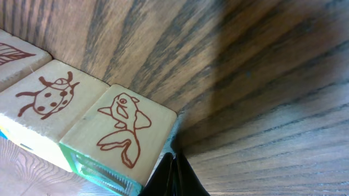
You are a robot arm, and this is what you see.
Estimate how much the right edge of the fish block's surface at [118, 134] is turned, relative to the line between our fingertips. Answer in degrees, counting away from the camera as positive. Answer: 14
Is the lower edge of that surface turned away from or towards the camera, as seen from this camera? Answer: Towards
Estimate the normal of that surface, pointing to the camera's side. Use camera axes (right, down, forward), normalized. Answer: [0.25, -0.53, -0.81]
